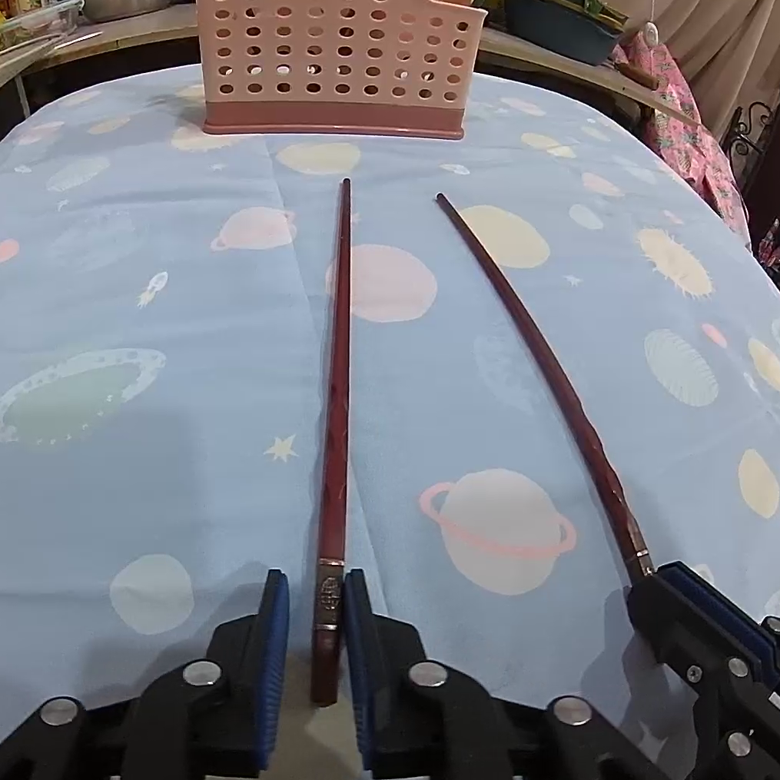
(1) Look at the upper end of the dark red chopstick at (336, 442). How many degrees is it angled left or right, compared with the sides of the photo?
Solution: 3° right.
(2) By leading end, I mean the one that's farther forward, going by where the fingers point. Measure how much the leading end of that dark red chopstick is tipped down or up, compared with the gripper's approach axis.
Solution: 47° up.
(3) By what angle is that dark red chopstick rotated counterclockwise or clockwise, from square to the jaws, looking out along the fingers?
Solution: 5° clockwise.
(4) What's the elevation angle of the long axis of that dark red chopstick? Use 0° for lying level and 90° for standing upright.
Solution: 0°.
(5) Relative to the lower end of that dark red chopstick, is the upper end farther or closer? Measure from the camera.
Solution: Farther.
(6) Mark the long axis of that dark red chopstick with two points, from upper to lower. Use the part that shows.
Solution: (345, 179) and (321, 706)
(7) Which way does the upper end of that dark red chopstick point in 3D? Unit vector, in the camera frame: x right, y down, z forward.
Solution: x=-0.02, y=-0.80, z=0.59
